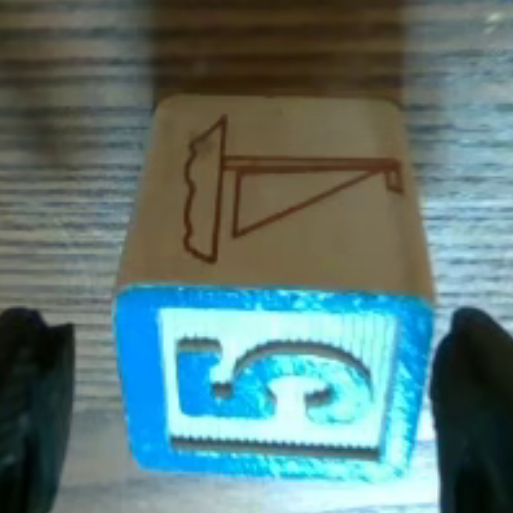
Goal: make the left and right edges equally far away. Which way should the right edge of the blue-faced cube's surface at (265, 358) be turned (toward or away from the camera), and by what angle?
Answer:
turn it 6 degrees away from the camera
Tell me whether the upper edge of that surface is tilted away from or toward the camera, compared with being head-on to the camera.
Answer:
toward
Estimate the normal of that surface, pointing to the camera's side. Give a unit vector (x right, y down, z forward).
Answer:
(-0.08, 0.62, -0.78)
